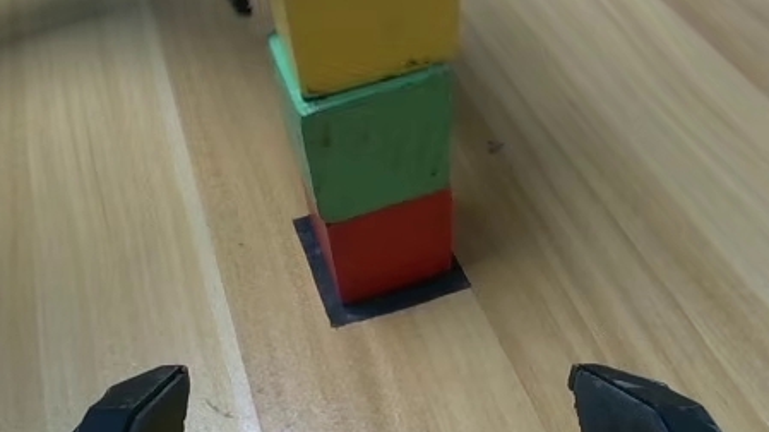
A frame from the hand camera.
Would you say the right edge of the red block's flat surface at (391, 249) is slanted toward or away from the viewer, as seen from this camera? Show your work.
Normal (right, down, forward): x=0.33, y=0.60, z=-0.73
Result: away
